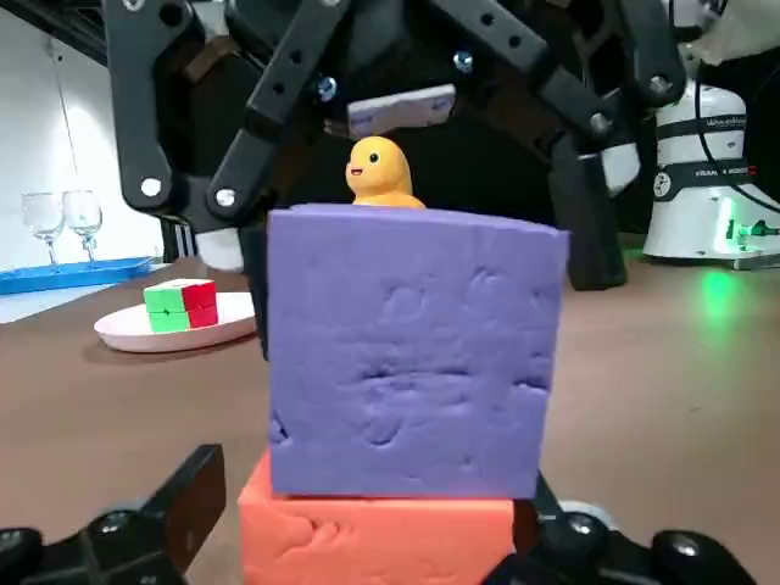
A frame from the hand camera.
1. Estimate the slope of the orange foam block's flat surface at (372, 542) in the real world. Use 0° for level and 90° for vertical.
86°
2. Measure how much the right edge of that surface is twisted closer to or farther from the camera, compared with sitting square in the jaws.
farther from the camera by 3°
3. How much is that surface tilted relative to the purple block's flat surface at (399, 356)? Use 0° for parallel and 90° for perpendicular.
4°
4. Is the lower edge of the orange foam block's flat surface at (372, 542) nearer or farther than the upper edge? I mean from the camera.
farther
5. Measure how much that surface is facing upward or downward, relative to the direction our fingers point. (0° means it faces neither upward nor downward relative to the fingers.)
downward by 1°
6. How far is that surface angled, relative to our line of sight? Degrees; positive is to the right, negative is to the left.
0
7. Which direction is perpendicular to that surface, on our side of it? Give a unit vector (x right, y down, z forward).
x=0.03, y=0.13, z=-0.99
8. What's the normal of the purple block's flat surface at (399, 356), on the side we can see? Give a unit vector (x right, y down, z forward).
x=0.06, y=0.20, z=-0.98
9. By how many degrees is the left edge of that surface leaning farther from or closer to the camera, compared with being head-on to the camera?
closer to the camera by 5°
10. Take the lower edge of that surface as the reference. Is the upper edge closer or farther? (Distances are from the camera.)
closer
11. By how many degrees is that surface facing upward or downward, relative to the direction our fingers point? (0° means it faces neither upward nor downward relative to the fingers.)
downward by 5°
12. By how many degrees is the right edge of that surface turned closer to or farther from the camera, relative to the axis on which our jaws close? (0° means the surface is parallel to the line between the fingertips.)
farther from the camera by 4°
